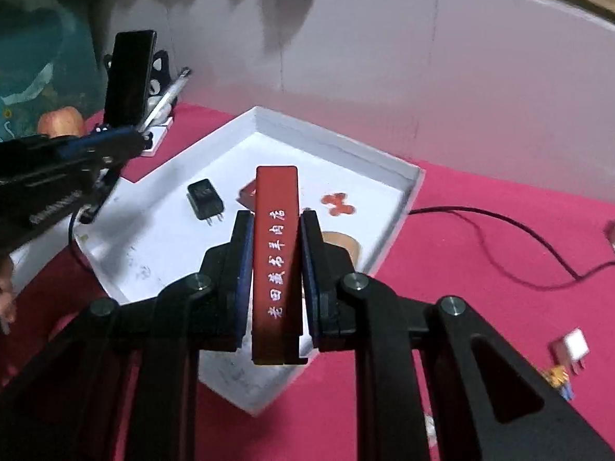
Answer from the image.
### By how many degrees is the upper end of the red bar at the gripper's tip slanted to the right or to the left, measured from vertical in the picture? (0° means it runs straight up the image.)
to the left by 2°

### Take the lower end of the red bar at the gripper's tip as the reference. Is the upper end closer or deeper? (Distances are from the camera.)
deeper

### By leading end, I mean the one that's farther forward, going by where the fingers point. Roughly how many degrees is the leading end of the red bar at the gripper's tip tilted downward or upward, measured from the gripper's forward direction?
upward by 35°

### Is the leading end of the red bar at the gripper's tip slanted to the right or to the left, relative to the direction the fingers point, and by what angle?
to the left by 2°

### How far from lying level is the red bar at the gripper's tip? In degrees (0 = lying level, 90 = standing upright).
14°

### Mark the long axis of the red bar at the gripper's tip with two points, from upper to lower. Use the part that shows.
<273, 166> and <280, 364>

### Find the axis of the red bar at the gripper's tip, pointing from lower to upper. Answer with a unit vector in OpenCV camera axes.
[-0.08, -0.92, 0.39]

